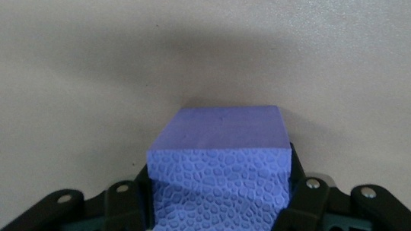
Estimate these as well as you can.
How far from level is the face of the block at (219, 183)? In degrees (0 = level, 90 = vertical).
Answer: 4°
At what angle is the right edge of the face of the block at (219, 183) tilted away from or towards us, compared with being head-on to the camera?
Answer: towards by 4°
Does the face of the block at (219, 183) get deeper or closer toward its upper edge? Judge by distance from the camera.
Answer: closer
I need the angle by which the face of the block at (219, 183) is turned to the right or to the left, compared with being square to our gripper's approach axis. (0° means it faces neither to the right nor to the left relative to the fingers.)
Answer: 0°
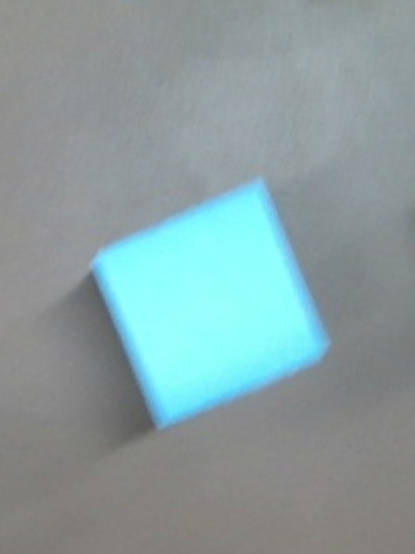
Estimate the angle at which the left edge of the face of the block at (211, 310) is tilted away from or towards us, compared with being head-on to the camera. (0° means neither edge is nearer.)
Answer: towards by 9°
